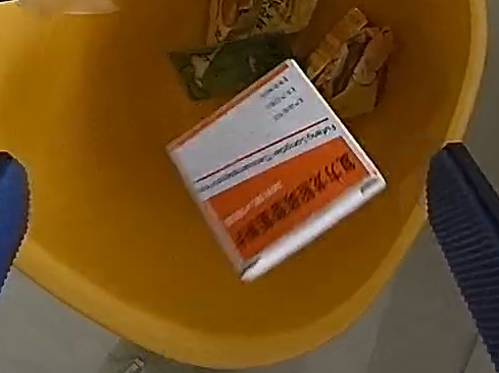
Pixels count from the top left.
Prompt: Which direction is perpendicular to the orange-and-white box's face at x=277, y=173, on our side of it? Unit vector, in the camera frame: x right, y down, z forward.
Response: x=-0.32, y=-0.23, z=-0.92

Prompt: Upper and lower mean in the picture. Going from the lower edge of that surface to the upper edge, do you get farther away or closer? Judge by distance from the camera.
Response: Farther away

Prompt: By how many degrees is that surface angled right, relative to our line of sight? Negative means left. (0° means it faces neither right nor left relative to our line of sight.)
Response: -17

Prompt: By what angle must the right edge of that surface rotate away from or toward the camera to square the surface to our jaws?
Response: Turn it away from the camera by 20°

